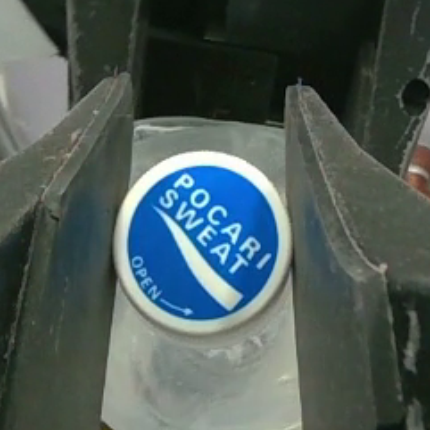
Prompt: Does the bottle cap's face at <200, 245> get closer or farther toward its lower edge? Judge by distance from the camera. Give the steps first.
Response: Normal (right, down, forward): (-0.02, -0.18, -0.98)
Result: closer

